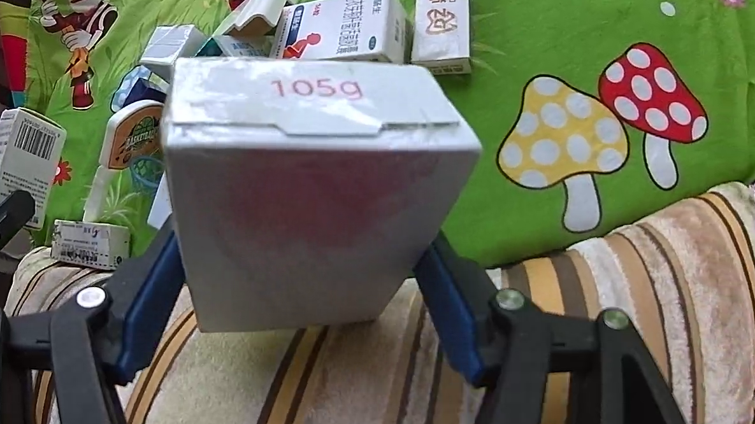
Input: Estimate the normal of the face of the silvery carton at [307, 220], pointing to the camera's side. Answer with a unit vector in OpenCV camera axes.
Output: x=0.26, y=0.75, z=-0.60
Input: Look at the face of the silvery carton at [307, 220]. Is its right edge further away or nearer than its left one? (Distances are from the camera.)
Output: further away
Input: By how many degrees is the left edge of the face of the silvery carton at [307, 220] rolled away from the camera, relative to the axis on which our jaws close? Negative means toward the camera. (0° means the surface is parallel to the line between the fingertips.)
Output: -7
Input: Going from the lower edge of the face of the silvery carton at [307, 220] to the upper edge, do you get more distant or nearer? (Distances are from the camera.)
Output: nearer
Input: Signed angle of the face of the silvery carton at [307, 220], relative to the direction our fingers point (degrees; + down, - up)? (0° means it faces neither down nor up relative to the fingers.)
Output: 21
